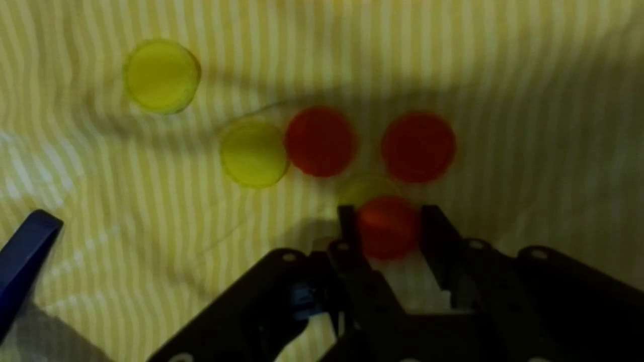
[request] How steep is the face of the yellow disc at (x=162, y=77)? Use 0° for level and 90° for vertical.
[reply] 13°.
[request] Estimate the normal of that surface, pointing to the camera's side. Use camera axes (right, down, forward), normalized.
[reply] x=-0.06, y=0.01, z=-1.00
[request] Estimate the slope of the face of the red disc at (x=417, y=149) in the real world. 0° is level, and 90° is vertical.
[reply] 2°.
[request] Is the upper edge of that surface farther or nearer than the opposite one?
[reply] Nearer.
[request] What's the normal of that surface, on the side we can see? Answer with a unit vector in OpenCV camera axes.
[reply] x=-0.13, y=0.25, z=-0.96
